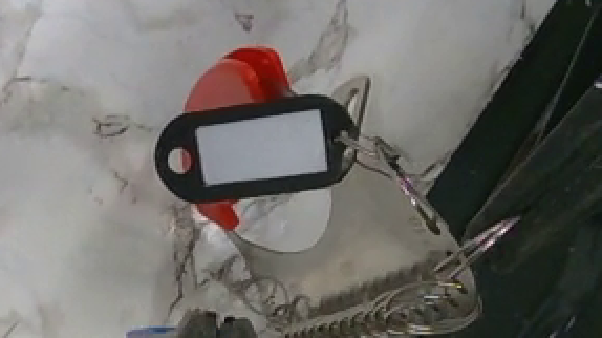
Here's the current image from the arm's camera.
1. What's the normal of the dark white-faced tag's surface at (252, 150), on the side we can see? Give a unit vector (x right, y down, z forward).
x=-0.20, y=0.11, z=-0.98
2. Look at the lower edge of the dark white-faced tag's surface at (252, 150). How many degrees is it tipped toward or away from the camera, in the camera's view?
5 degrees away
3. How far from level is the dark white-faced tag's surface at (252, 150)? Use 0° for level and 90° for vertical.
38 degrees
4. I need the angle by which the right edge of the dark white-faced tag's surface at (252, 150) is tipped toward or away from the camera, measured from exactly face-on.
15 degrees toward
